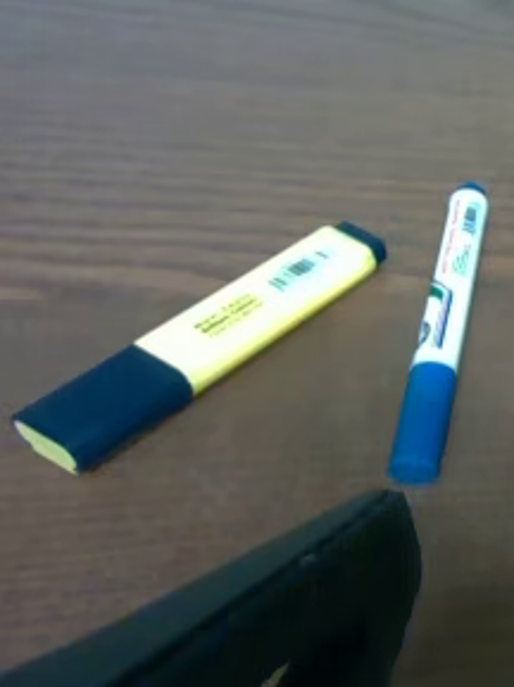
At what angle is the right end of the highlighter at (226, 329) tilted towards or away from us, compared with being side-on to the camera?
away by 21 degrees
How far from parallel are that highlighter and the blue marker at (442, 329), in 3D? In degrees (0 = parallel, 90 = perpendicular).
32 degrees
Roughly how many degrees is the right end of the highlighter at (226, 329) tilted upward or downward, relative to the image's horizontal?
up by 33 degrees
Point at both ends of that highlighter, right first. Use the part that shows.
(374, 232) and (39, 451)
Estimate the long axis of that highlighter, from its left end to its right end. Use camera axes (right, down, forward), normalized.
[0.73, -0.59, 0.35]
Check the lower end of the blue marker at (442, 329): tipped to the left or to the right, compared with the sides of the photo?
left
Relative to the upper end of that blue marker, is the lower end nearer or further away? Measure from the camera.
nearer
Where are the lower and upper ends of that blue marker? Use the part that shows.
(410, 484) and (474, 183)
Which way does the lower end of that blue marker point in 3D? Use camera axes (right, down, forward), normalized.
[-0.26, 0.77, -0.58]
